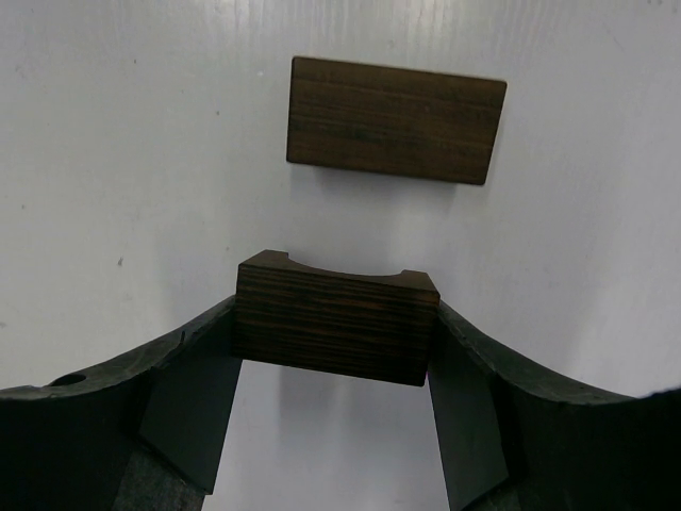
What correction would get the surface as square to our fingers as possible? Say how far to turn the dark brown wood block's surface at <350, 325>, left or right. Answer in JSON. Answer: {"turn": "right", "degrees": 5}
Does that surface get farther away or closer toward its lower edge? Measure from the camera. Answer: farther away
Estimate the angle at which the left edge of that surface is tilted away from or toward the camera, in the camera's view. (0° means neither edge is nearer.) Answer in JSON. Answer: {"direction": "away", "degrees": 5}
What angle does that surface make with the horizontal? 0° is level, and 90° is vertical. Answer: 11°
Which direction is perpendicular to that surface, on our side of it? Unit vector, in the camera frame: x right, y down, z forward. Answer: x=-0.10, y=0.19, z=-0.98
